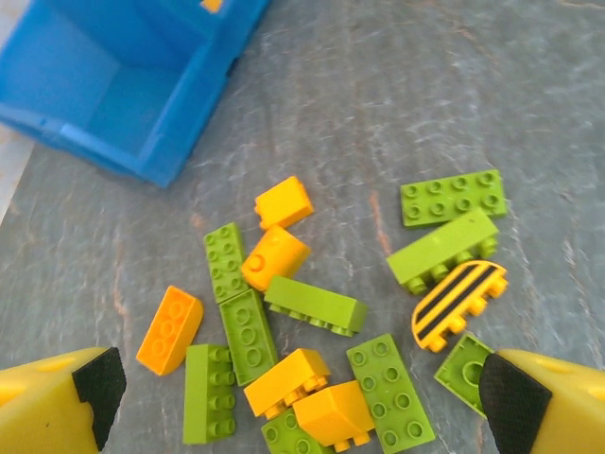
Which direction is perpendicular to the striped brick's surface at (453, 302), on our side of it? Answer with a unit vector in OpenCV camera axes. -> [-0.39, -0.31, -0.87]
